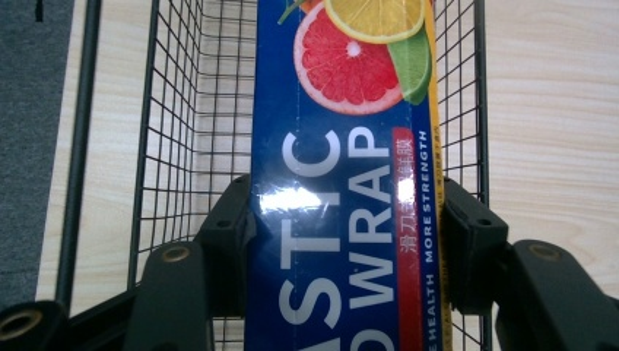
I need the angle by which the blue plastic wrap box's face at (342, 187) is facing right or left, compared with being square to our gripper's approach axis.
Left by 1°
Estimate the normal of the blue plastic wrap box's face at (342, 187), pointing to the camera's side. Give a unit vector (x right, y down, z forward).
x=-0.01, y=-0.14, z=-0.99
